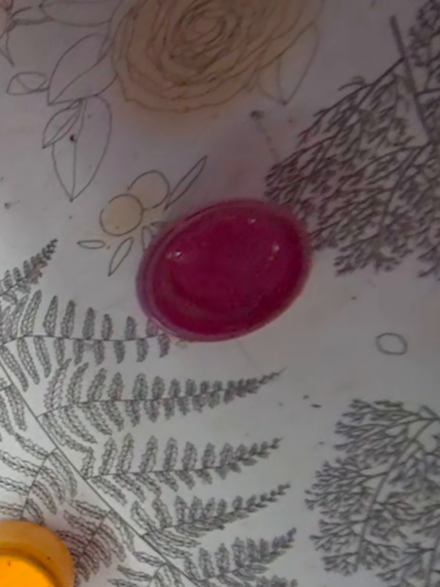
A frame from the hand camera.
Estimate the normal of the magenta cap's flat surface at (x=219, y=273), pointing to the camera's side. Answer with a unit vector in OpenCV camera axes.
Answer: (0.17, 0.09, -0.98)
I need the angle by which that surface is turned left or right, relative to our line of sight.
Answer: right by 10 degrees
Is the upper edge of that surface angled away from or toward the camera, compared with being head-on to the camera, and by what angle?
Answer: toward by 4 degrees
